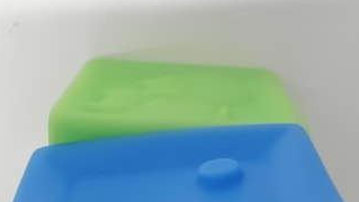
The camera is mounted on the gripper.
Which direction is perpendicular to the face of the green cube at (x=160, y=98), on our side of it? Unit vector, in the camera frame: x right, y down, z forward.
x=0.07, y=-0.95, z=-0.29
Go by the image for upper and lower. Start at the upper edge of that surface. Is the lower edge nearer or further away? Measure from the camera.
Nearer.
